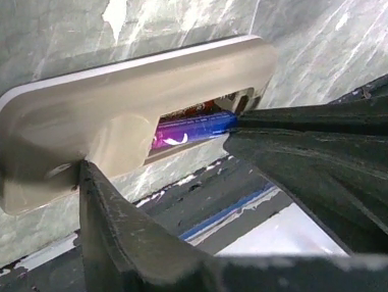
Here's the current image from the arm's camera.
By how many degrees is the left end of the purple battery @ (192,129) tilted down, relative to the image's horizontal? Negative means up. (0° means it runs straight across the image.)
12
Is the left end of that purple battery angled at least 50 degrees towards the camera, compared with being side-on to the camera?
no
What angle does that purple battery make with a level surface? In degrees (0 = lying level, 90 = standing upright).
8 degrees
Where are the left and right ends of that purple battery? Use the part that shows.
(149,139) and (237,120)
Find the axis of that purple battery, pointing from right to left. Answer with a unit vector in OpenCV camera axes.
[-0.74, 0.19, -0.65]
